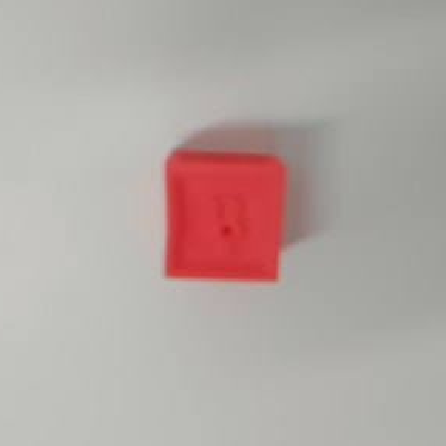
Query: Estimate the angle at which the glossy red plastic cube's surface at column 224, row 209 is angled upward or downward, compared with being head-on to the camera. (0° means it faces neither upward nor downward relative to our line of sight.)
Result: 7° downward
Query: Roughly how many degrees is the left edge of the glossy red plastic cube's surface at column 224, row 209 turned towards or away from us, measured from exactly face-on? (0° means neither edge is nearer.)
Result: 0°
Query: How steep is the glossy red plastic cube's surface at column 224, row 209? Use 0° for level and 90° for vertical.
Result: 1°
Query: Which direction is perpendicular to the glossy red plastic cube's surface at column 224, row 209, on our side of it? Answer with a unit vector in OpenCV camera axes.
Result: (0.00, 0.15, -0.99)
